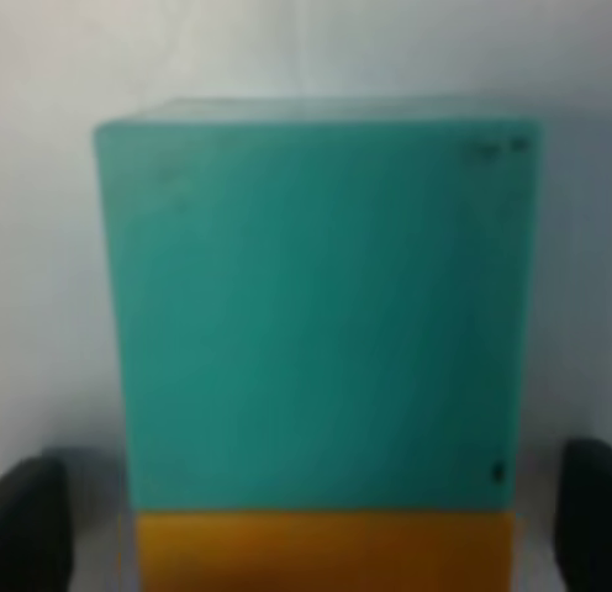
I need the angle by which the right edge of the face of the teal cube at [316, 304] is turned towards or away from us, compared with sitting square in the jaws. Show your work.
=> Normal (right, down, forward): [0.04, 0.32, -0.95]
Line between the fingertips: [1.00, 0.01, 0.07]
Result: Towards by 2 deg
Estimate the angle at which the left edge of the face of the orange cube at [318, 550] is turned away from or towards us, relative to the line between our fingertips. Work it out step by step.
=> Normal (right, down, forward): [0.03, 0.26, -0.96]
Line between the fingertips: [1.00, 0.01, 0.07]
Result: Away by 2 deg
